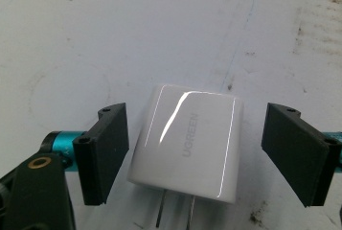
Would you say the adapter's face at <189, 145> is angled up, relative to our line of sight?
Yep
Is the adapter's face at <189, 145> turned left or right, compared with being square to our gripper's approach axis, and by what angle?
0°
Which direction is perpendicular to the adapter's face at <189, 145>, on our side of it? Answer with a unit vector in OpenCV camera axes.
[-0.02, -0.41, -0.91]
